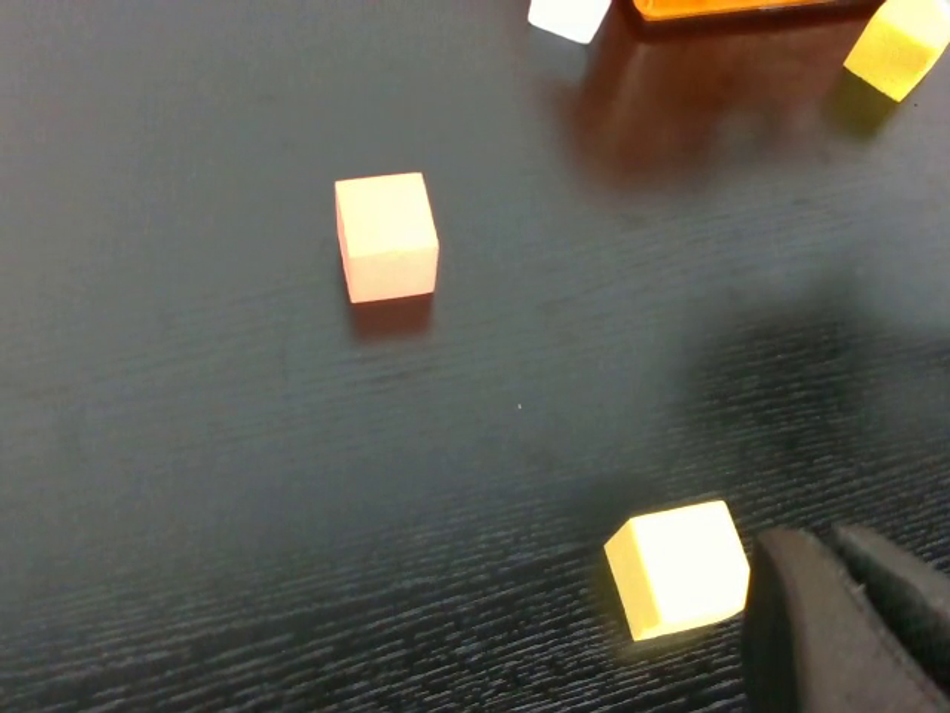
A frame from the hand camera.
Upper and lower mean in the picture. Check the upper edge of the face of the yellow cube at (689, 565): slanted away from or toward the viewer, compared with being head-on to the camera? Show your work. Normal (right, down, forward): [0.12, -0.44, -0.89]
Result: away
